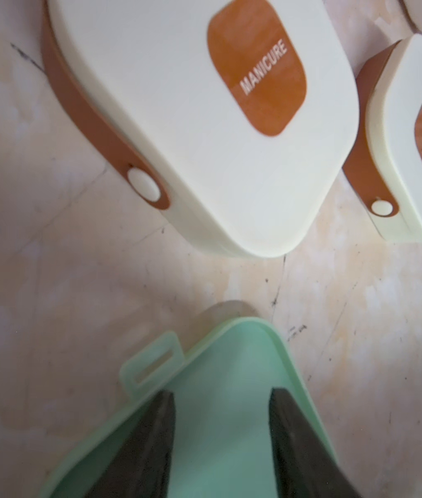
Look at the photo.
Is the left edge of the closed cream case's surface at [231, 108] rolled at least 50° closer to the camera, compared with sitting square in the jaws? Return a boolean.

false

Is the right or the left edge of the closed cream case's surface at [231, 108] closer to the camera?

left

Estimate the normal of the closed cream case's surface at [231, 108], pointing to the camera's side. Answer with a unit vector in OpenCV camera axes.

x=0.55, y=-0.03, z=-0.84

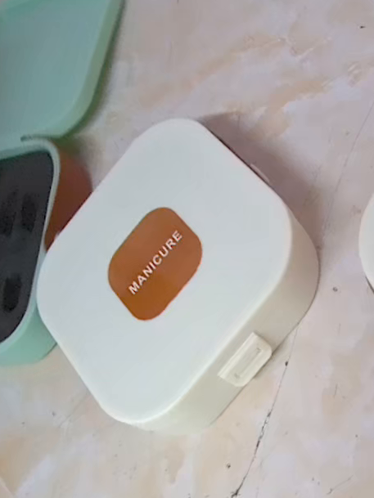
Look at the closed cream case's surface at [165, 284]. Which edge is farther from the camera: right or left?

left

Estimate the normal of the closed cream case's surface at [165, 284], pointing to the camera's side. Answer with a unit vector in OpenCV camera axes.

x=-0.56, y=-0.44, z=-0.70

